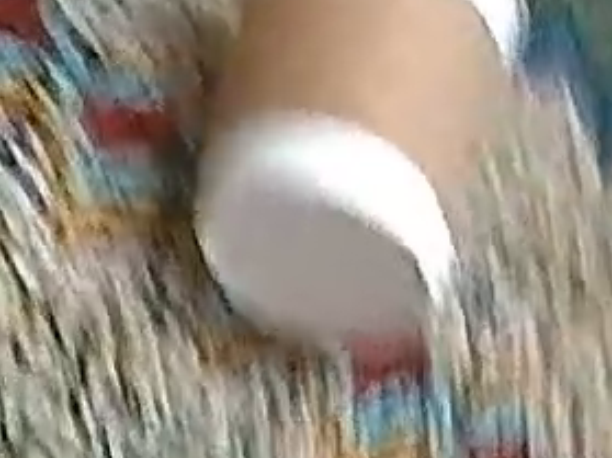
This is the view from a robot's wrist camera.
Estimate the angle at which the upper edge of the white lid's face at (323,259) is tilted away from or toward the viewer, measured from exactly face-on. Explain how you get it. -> Normal (right, down, forward): (-0.22, 0.75, -0.62)
Result: 51° toward the viewer
